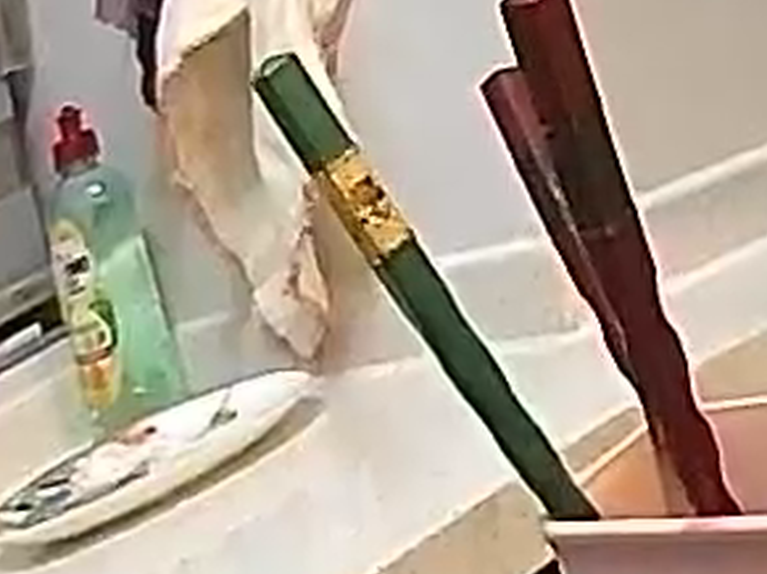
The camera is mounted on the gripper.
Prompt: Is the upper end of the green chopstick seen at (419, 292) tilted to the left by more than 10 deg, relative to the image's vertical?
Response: Yes

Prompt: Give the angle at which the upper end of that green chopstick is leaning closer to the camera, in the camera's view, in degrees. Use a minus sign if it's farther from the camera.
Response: 17

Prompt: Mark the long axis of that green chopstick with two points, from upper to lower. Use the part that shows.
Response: (267, 57) and (582, 527)

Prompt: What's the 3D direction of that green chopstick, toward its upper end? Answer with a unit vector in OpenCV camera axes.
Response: x=-0.57, y=-0.78, z=-0.26

